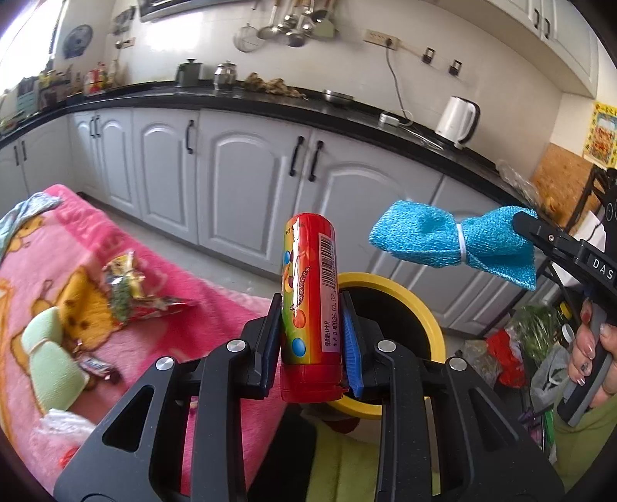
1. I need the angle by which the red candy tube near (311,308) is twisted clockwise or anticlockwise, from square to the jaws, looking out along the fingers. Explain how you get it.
Ends: upper (311,213); lower (310,402)
Axis, lower to upper (right, down, forward): x=0.01, y=-0.89, z=0.45
Fingers: x=-0.01, y=-0.29, z=0.96
Result: Clockwise by 1 degree.
